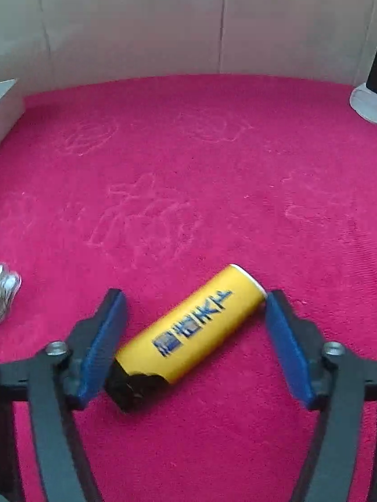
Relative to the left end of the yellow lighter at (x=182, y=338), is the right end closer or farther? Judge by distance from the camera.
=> farther
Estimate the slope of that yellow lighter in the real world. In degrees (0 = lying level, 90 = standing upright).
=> 1°
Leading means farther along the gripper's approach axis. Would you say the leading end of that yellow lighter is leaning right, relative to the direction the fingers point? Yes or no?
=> yes
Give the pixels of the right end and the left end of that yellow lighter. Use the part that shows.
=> (x=250, y=275) and (x=110, y=396)
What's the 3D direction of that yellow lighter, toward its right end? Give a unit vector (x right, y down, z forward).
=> (0.73, -0.57, 0.38)
